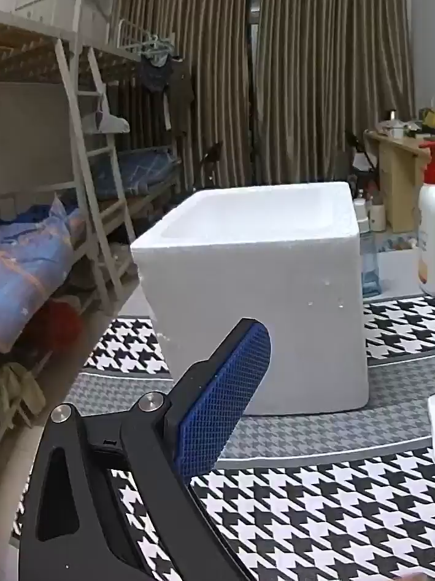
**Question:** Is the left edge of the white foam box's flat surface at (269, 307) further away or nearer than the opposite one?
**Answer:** Further away.

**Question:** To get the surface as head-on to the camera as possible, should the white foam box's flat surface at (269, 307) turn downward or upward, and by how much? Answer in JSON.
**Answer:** {"turn": "up", "degrees": 30}

